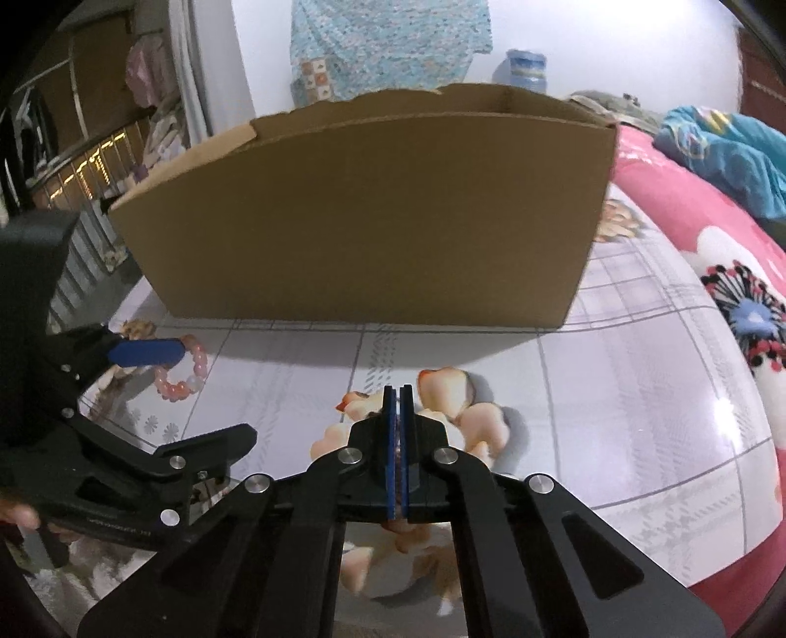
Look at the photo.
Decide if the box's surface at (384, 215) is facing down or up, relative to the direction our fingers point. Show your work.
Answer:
Normal (right, down, forward): (-0.15, 0.77, -0.62)
Fingers: (0.03, -0.24, 0.97)
Result: down
